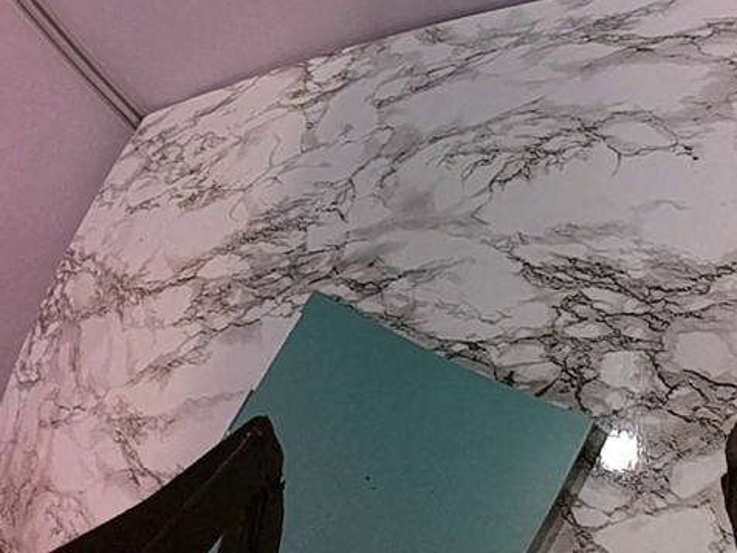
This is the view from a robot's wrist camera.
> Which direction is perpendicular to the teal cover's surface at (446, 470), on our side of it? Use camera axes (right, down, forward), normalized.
(-0.65, -0.47, -0.60)
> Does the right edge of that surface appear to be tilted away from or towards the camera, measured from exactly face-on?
Towards the camera.
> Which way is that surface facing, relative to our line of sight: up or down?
Up.
